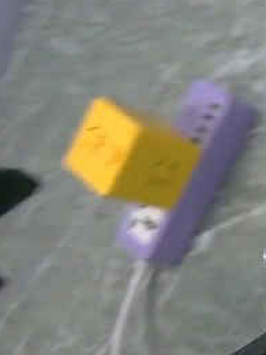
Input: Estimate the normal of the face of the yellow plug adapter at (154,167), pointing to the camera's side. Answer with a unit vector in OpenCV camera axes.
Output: [0.45, 0.43, -0.78]
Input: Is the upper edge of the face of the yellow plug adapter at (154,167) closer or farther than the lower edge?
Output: Closer
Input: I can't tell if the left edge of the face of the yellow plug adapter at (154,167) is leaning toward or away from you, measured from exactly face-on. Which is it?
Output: Toward me
